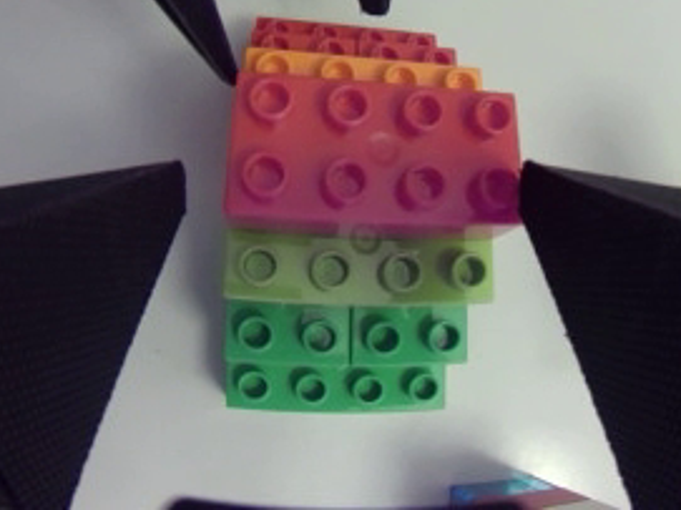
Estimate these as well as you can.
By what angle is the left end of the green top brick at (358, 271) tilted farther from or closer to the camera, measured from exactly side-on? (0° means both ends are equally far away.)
8° closer.
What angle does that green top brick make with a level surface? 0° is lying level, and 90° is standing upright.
2°.
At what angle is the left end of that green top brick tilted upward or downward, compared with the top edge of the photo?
1° up.
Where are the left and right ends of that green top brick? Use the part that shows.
(225, 264) and (491, 270)
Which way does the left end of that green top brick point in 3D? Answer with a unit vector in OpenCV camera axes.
x=-0.99, y=-0.03, z=-0.10
